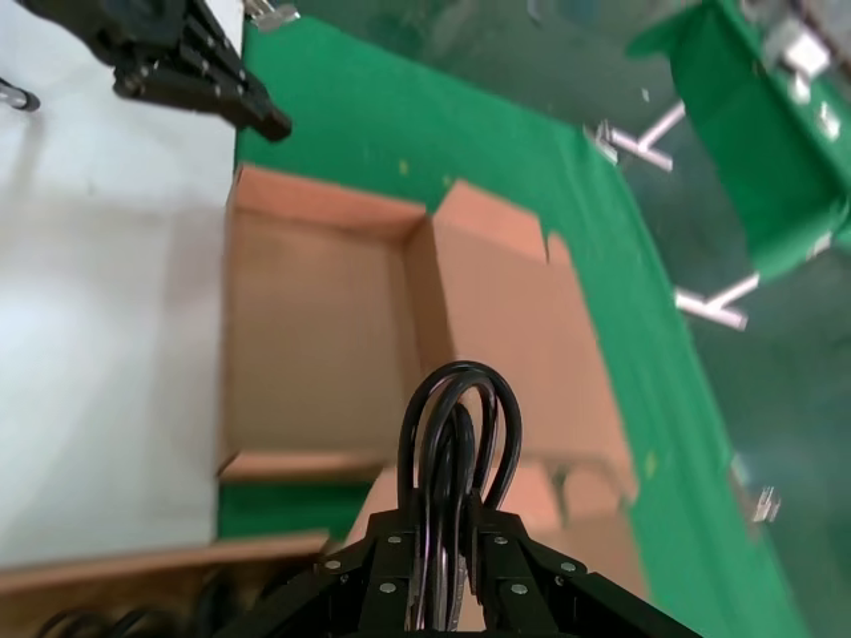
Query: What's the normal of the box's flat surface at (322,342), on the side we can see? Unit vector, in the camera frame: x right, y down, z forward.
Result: [0.47, -0.46, -0.76]
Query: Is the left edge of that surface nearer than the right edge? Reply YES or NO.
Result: YES
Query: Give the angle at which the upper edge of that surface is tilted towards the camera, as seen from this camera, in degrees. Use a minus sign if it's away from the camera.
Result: -26
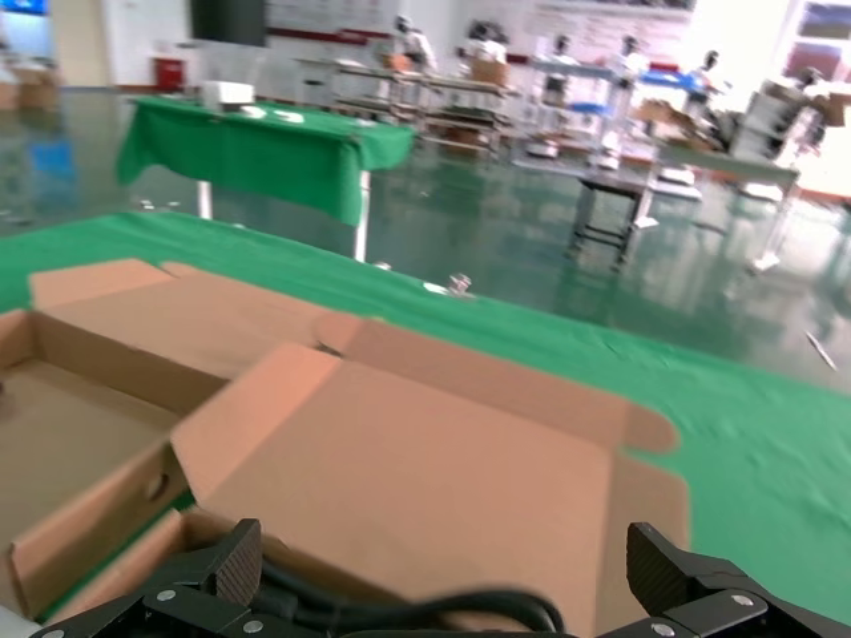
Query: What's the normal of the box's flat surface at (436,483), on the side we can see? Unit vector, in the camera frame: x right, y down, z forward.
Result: [0.09, -0.85, -0.52]
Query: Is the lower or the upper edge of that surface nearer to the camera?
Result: The lower edge
